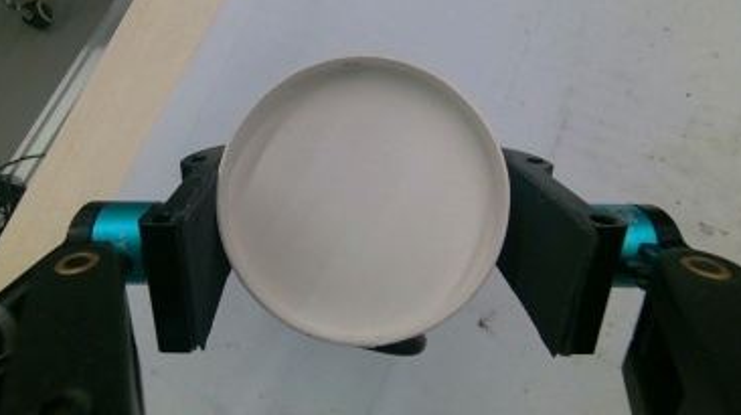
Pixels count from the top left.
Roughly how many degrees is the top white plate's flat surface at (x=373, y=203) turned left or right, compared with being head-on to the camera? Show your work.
Normal (right, down, forward): x=0.07, y=-0.06, z=-1.00
Result: 4° right
